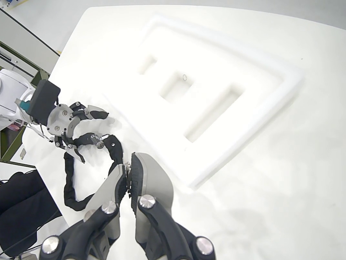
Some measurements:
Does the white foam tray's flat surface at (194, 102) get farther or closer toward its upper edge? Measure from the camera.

Farther.

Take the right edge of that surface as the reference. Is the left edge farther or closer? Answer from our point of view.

Farther.

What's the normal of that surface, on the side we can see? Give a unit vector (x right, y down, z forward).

x=-0.31, y=-0.38, z=-0.87

